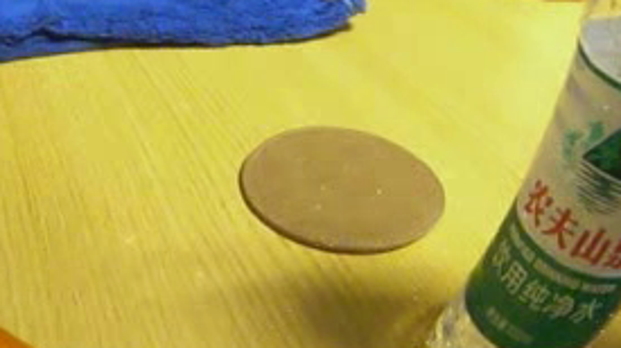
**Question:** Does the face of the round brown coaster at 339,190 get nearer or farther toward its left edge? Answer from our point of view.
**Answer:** nearer

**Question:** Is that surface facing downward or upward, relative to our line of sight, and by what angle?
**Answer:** 55° up

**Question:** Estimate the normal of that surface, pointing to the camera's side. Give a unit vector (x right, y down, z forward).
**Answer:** x=0.18, y=-0.82, z=-0.55

